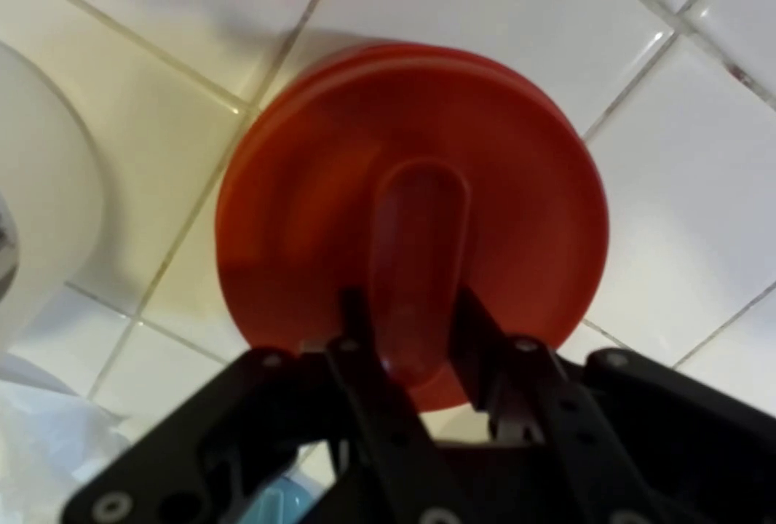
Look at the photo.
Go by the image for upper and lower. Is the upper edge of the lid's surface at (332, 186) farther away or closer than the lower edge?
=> closer
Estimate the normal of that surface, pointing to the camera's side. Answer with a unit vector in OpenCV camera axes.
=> (0.13, 0.47, -0.87)
